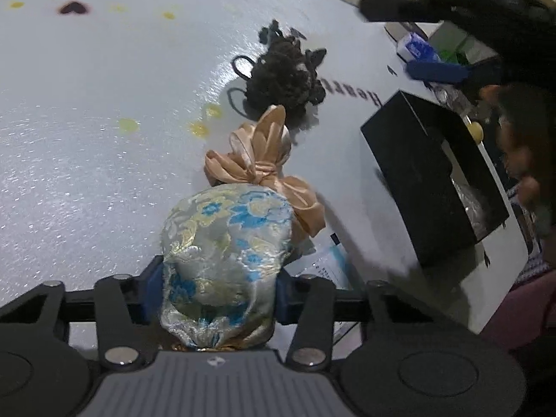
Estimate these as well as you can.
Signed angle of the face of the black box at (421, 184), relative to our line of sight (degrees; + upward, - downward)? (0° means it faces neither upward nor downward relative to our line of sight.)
-4
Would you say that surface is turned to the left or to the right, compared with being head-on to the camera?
to the left
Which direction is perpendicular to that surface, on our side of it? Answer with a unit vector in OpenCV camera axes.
[-0.80, 0.10, -0.60]
